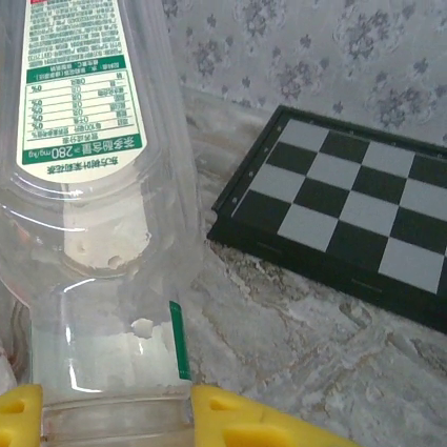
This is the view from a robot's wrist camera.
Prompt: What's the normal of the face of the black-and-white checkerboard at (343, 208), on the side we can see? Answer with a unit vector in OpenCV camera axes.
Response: [0.12, -0.66, -0.74]

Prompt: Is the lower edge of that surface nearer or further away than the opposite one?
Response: nearer

